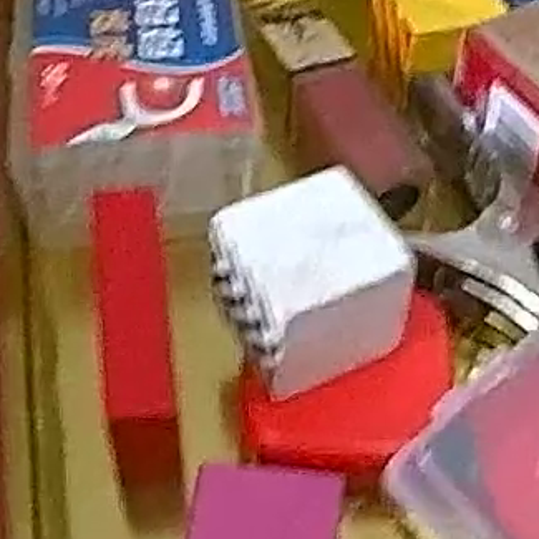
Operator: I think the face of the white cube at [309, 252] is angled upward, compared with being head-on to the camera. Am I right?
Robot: yes
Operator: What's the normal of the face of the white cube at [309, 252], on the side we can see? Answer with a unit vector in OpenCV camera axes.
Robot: (0.01, -0.55, -0.83)
